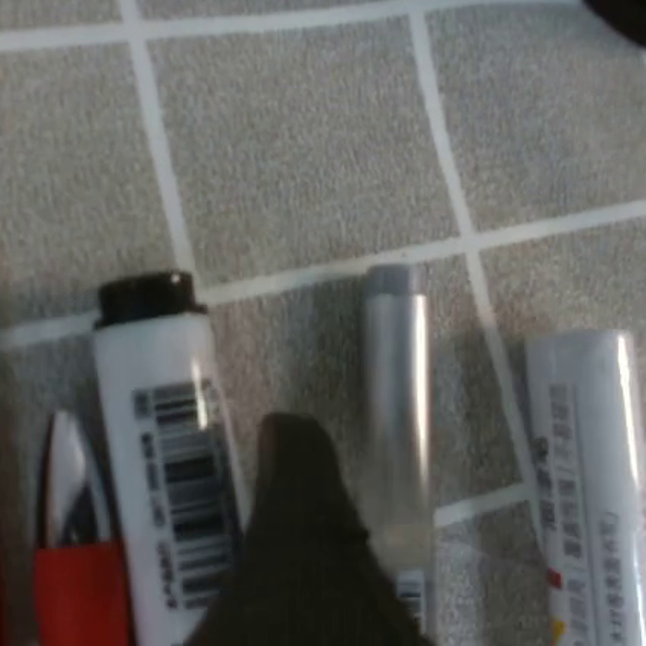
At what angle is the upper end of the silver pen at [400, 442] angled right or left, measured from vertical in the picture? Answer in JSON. {"direction": "left", "degrees": 2}
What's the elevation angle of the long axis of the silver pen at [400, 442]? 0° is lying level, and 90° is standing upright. 1°.
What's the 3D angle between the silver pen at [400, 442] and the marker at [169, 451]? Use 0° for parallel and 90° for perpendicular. 7°.
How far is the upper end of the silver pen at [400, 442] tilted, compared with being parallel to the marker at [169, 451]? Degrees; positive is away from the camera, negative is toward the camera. 3
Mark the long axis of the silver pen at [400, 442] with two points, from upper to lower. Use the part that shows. [394, 265] and [407, 632]
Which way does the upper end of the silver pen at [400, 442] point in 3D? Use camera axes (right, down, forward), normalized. [-0.01, -0.99, 0.12]
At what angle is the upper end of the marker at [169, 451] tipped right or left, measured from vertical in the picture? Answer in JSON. {"direction": "left", "degrees": 6}
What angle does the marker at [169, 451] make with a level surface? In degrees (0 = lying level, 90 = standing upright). 0°.
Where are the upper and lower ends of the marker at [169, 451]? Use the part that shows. [150, 273] and [190, 643]
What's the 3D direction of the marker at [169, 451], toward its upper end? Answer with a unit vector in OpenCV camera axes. [-0.12, -0.99, 0.08]
